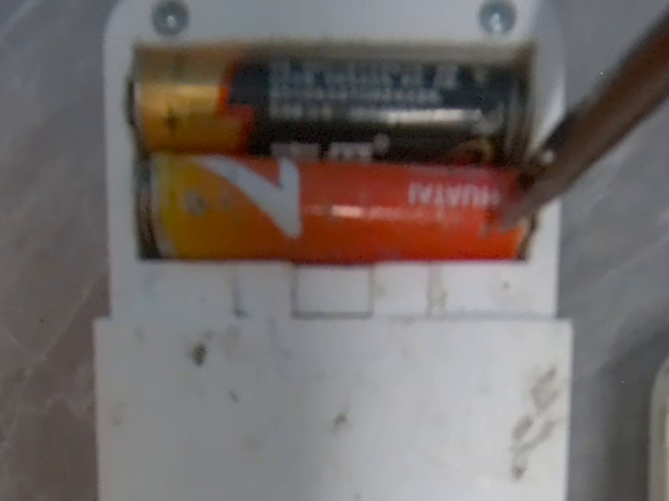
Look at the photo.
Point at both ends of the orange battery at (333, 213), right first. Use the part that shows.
(528, 221) and (137, 205)
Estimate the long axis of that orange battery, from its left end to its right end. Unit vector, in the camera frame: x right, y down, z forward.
[1.00, 0.03, -0.02]
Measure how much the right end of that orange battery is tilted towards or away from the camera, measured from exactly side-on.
1 degree towards
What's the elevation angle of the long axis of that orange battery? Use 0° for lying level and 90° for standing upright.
23 degrees
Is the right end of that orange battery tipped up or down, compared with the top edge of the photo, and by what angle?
2 degrees down
